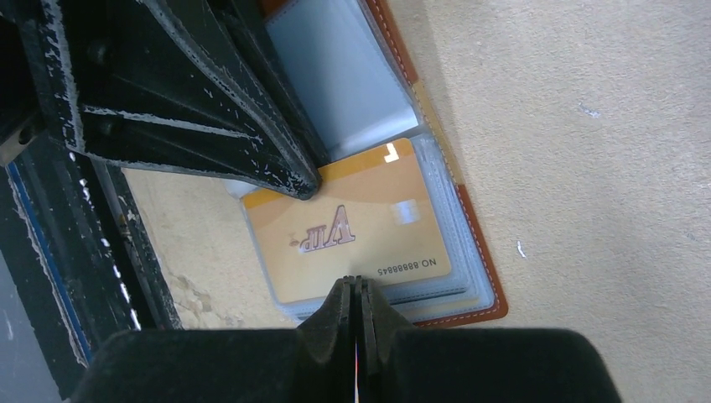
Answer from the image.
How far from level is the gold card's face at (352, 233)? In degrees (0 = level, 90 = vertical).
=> 3°
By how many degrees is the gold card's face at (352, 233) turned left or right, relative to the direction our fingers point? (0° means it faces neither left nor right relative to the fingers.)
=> left by 22°
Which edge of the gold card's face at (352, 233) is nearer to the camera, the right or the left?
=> the right edge
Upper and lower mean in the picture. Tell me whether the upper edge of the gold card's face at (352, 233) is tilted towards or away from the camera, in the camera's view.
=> towards the camera
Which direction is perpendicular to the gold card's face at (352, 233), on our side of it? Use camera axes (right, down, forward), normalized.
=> (-0.34, 0.22, -0.91)
